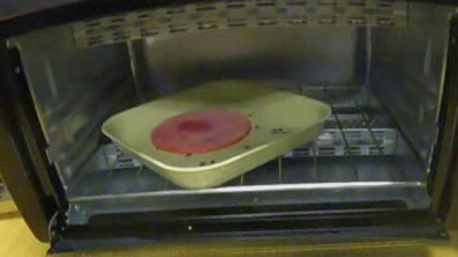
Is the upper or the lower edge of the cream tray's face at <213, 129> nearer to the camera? The lower edge
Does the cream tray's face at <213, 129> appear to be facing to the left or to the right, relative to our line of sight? To the left
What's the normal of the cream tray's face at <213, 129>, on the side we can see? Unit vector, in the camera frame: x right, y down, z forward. (-0.10, -0.83, -0.55)
